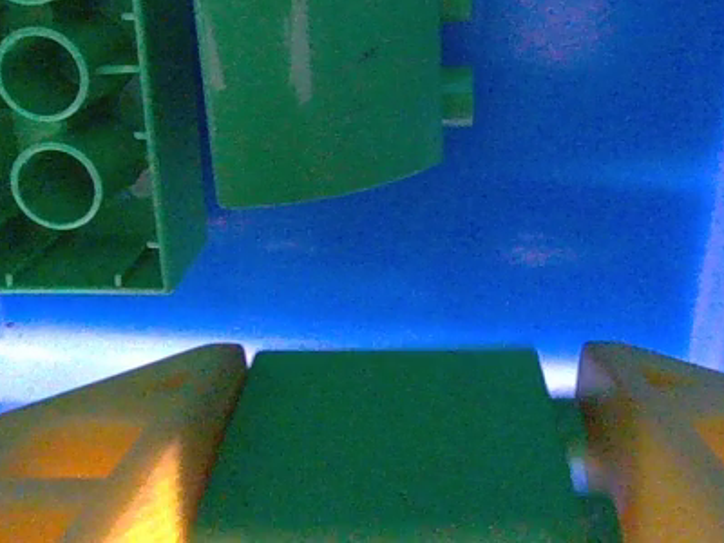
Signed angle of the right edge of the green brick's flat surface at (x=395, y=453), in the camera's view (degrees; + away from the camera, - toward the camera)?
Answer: -1
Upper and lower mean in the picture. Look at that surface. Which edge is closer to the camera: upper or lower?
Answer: lower
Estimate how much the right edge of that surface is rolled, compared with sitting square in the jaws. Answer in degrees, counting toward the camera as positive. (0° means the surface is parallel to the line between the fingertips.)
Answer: -1
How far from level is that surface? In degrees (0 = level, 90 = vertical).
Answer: 81°
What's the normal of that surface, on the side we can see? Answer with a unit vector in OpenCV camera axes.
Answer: [-0.03, -0.80, -0.59]
